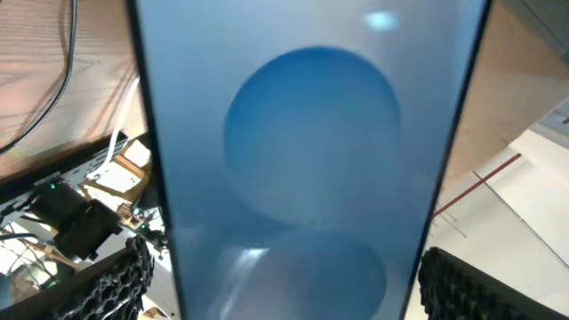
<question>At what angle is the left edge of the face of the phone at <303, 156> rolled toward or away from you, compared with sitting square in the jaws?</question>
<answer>Toward me by 12 degrees.</answer>
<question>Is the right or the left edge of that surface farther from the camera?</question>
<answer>The right edge.</answer>
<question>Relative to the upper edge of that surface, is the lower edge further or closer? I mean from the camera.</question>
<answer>Further.</answer>
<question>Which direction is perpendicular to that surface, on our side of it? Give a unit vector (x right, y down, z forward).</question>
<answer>(0.20, 0.37, -0.91)</answer>
